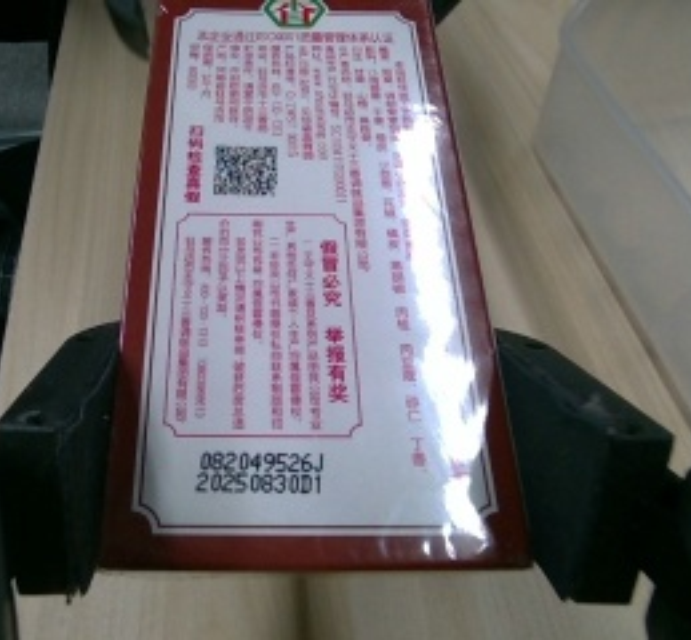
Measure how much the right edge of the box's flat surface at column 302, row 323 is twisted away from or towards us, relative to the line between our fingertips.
0°
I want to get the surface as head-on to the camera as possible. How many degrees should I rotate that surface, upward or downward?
turn it 24° downward
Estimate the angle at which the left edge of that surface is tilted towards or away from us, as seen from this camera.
7° towards us
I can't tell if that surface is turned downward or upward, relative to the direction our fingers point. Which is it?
upward
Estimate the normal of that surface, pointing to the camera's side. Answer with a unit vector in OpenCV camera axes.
[0.17, -0.42, -0.89]
